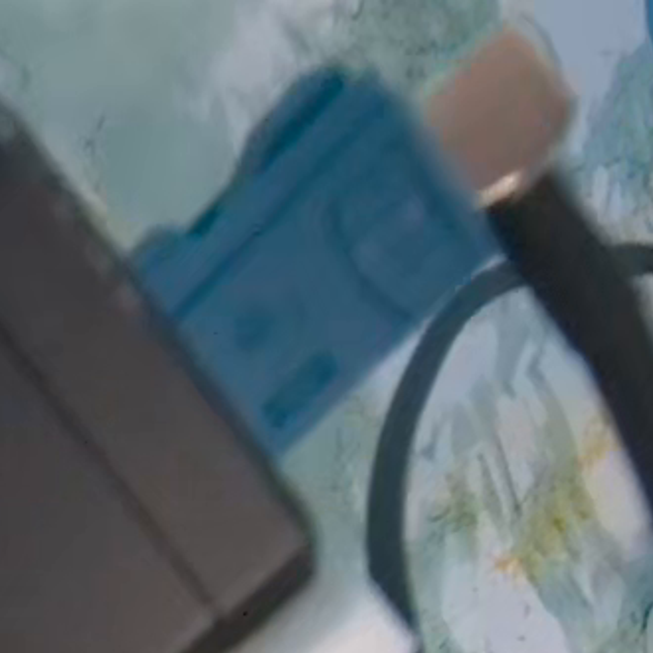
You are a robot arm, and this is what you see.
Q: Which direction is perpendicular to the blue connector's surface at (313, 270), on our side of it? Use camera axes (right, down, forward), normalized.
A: [0.35, -0.08, -0.93]
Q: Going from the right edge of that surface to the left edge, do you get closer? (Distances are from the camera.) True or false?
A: True
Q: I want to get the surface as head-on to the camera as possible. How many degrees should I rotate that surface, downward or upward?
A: Turn it downward by 7°
